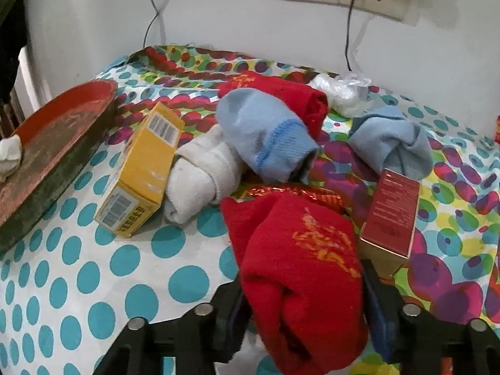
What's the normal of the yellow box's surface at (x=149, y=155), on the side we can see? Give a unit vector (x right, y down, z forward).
(0.75, -0.48, -0.47)
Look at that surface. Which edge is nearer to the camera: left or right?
left
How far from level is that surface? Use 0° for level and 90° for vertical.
53°
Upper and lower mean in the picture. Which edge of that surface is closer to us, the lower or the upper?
lower
